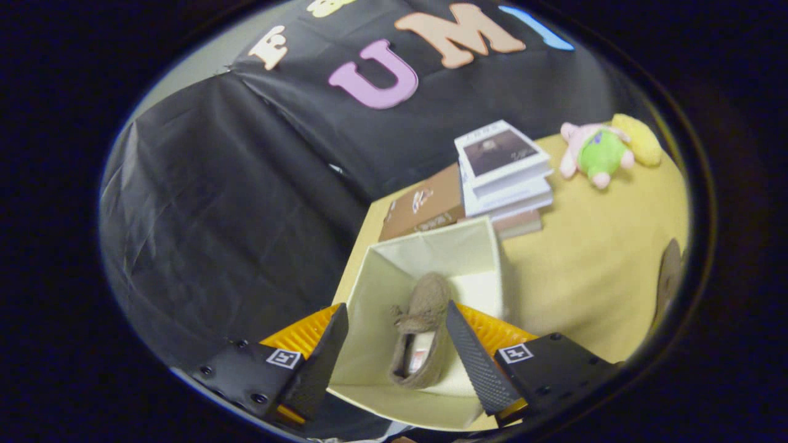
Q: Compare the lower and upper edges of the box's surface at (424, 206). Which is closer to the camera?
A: Lower
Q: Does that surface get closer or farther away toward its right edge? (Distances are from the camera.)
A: Closer
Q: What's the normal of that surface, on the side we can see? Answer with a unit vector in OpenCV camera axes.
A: x=-0.75, y=-0.52, z=-0.42
